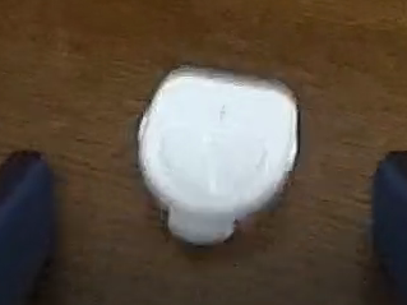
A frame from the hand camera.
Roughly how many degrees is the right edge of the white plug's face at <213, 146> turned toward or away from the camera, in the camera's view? Toward by 5°
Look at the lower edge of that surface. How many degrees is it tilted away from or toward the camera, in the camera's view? Toward by 23°
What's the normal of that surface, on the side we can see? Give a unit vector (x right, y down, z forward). x=-0.09, y=-0.39, z=-0.92
